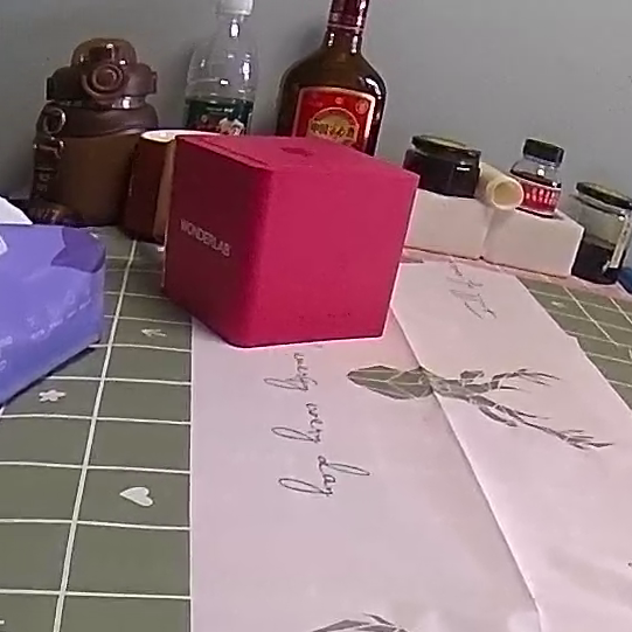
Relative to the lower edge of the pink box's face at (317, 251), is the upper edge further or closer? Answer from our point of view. closer
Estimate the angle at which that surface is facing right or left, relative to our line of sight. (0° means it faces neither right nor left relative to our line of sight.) right by 33°
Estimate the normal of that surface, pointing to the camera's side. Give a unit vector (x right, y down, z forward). [0.52, 0.35, -0.78]
